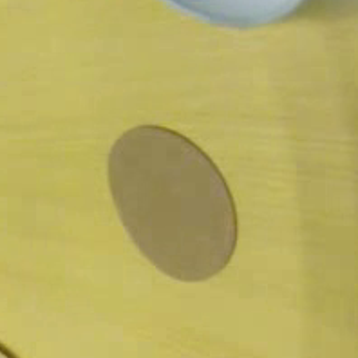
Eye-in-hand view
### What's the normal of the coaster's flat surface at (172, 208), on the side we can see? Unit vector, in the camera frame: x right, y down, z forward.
(-0.64, 0.29, -0.72)

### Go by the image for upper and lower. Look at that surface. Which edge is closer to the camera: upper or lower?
upper

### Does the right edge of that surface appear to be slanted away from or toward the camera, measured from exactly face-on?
toward

